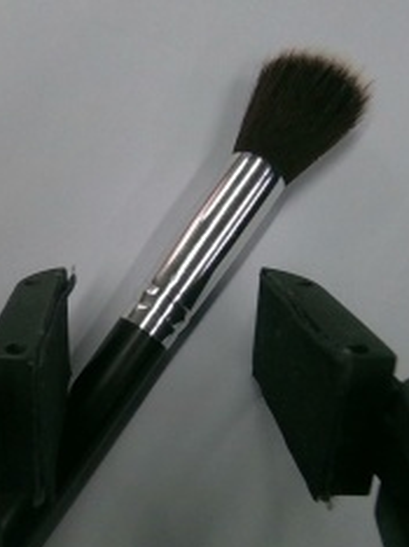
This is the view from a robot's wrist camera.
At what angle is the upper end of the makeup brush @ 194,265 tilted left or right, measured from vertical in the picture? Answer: right by 35 deg
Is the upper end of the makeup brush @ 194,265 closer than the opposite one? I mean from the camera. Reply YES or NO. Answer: NO
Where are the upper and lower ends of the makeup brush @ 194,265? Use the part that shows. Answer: 338,61 and 63,450
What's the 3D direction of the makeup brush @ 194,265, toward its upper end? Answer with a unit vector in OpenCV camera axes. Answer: (0.55, -0.79, 0.27)
